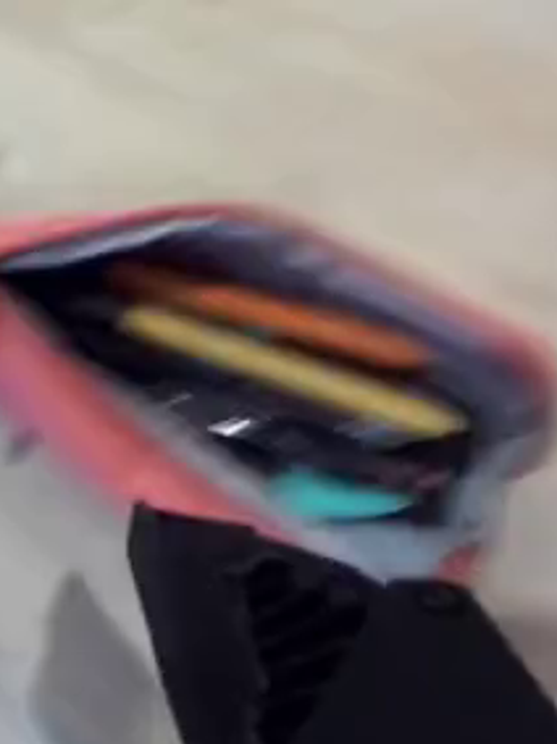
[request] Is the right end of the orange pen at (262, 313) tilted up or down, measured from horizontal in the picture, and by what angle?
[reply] Down by 15°
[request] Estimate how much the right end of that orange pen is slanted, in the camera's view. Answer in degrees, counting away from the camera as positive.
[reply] -3
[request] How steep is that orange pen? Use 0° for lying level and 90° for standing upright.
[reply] 8°
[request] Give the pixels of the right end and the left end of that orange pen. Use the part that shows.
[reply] (432, 358) and (108, 273)
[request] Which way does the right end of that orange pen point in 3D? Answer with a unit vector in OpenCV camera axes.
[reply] (0.95, 0.30, -0.02)
